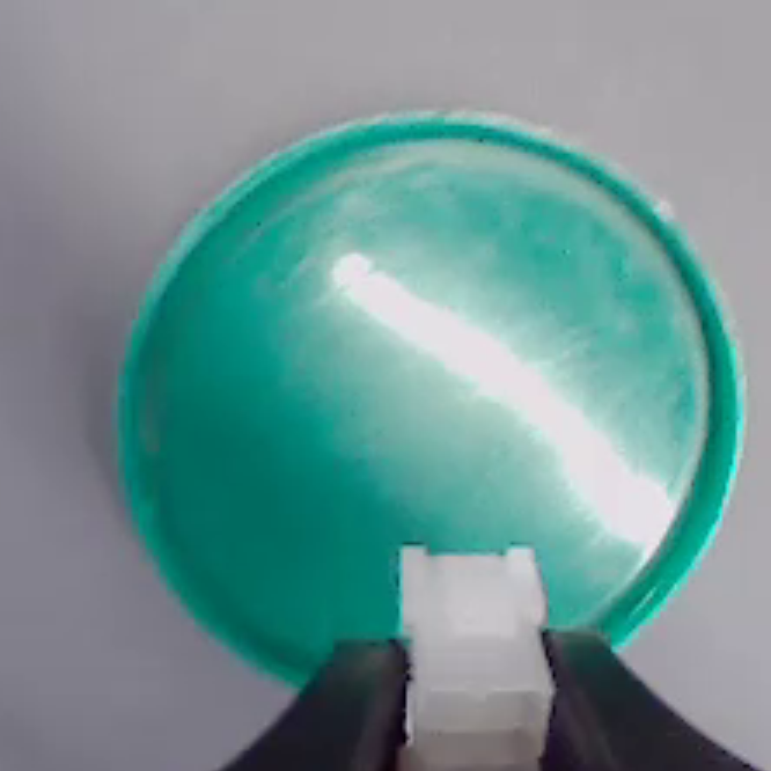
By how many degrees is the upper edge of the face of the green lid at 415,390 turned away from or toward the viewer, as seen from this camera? toward by 7 deg
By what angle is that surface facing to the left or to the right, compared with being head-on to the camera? right by 3 deg
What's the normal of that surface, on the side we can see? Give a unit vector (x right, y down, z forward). x=0.02, y=0.12, z=-0.99
